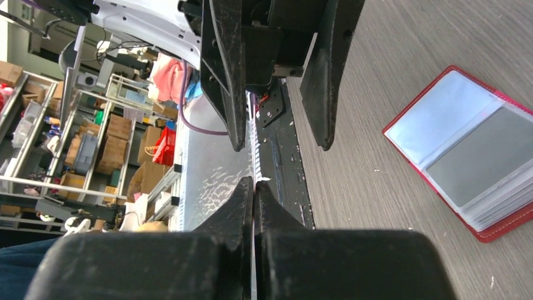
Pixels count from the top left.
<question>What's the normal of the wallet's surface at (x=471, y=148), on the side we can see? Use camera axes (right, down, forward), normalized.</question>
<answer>x=-0.80, y=-0.35, z=-0.49</answer>
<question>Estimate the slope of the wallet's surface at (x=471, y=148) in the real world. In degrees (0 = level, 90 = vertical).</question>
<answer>6°.</answer>
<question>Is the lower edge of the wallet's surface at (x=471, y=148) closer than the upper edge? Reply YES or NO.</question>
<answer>YES</answer>
